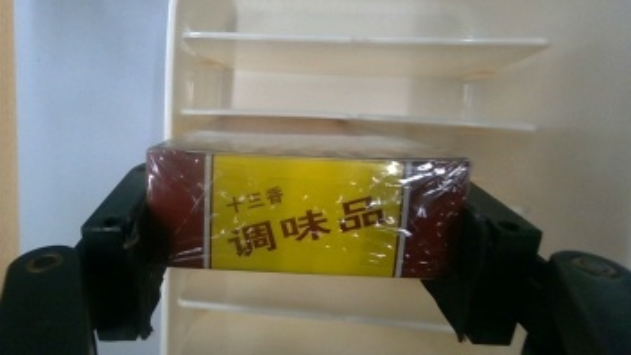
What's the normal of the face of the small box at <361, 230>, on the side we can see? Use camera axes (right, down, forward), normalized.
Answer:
x=0.20, y=0.20, z=-0.96
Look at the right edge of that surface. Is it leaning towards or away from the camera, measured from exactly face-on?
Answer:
away
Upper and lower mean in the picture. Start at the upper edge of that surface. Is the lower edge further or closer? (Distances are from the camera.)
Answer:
further
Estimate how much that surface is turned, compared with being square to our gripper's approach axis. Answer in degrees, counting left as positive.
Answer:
-2
